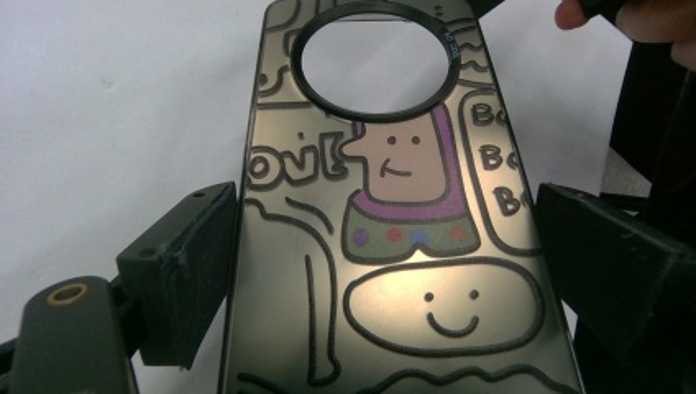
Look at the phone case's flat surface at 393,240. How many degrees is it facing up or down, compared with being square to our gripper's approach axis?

43 degrees up

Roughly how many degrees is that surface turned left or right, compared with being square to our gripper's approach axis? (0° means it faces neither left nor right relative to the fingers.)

0 degrees

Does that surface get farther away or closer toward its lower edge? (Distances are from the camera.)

closer

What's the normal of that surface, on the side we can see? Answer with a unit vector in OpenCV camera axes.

[0.00, -0.44, -0.90]

